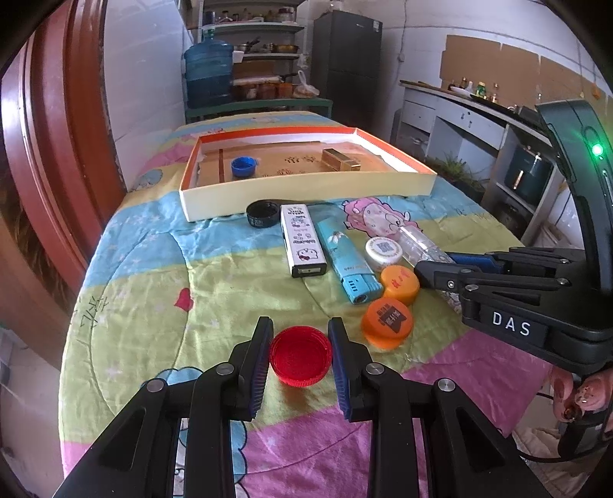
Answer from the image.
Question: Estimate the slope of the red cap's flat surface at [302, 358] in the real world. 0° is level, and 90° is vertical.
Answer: 24 deg.

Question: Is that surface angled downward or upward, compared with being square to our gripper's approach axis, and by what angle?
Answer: 37 deg upward.

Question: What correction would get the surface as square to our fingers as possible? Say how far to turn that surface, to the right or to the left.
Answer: Turn it 2 deg to the right.

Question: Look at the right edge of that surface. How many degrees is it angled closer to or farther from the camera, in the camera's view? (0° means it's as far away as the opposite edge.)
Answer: 0 deg.

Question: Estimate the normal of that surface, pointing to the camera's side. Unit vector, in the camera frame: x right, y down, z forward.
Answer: x=0.01, y=-0.43, z=-0.91

